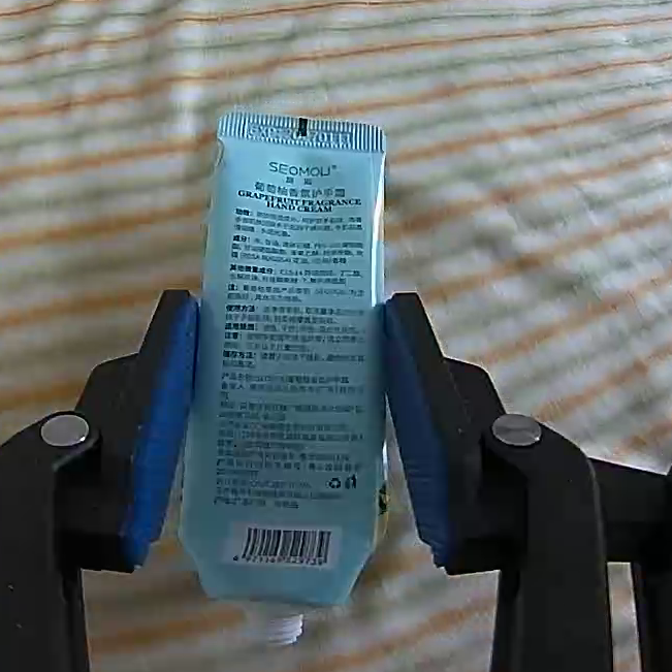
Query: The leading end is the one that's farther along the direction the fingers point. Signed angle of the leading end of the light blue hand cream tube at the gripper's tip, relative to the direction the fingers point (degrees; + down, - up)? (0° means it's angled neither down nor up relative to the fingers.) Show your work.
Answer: Ends: upper (x=298, y=111); lower (x=283, y=611)
Axis, lower to upper (right, down, forward): [0.00, -0.97, 0.23]
Fingers: [-0.08, -0.53, 0.84]
Result: -44
